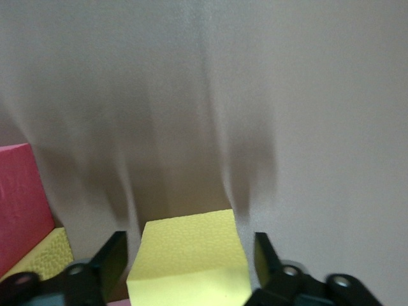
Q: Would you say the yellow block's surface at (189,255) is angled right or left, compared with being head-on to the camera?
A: left
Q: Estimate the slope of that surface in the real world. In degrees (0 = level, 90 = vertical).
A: 90°
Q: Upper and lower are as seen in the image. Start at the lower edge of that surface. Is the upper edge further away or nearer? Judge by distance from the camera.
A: further away
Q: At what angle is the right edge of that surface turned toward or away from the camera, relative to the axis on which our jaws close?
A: 6° toward
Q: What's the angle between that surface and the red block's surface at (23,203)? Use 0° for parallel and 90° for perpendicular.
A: 89°
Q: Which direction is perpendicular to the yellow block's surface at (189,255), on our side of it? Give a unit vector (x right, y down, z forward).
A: x=-0.12, y=-0.97, z=-0.22
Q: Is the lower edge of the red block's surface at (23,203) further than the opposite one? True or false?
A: false
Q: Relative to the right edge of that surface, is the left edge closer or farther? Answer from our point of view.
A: closer
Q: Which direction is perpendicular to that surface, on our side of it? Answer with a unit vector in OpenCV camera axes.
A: x=0.99, y=-0.14, z=-0.02
